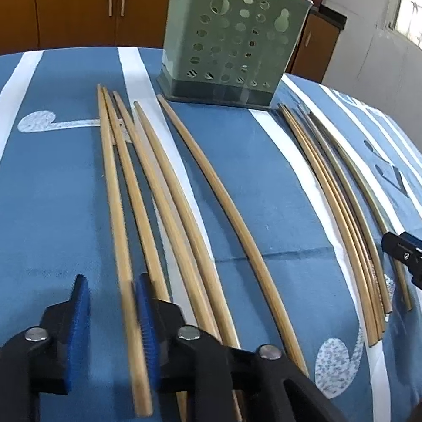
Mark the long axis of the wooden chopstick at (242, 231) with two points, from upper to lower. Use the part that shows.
(157, 95) and (301, 377)
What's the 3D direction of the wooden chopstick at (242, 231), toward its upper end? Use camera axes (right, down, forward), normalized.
(-0.41, -0.78, 0.47)
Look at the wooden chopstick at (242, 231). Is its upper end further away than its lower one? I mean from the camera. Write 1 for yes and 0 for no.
1
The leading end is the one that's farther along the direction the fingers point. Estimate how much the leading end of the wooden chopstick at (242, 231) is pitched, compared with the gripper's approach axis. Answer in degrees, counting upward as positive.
39
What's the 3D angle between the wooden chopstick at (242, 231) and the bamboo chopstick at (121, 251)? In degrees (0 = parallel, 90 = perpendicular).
7 degrees
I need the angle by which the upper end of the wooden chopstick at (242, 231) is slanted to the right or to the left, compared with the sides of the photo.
to the left by 27 degrees
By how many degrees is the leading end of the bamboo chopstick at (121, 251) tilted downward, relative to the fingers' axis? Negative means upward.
-39
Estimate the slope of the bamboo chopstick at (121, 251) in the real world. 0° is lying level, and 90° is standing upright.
1 degree
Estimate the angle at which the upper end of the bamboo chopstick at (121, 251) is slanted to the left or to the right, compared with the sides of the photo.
to the left by 8 degrees
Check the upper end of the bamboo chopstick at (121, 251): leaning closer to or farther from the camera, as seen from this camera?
farther from the camera
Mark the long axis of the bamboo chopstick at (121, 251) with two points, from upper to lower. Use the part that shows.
(98, 85) and (143, 416)
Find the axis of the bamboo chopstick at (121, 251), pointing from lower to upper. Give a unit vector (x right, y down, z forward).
(-0.30, -0.80, 0.51)
